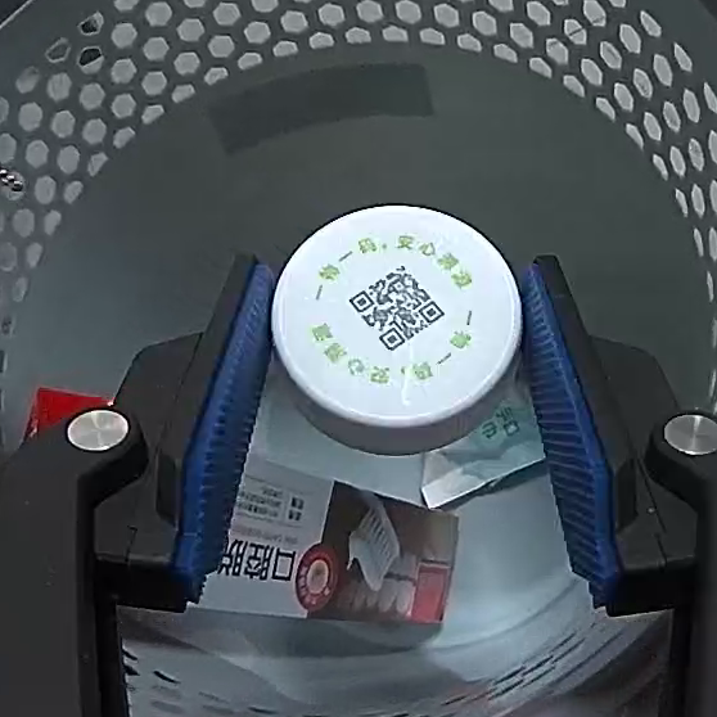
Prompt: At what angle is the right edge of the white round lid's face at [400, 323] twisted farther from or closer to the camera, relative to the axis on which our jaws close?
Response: closer by 1 degree

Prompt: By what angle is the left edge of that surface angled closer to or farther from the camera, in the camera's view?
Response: farther by 1 degree

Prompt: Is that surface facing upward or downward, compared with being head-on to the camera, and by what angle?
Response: up by 21 degrees

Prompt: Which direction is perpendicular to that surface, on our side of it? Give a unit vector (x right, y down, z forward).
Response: [-0.05, -0.32, -0.94]

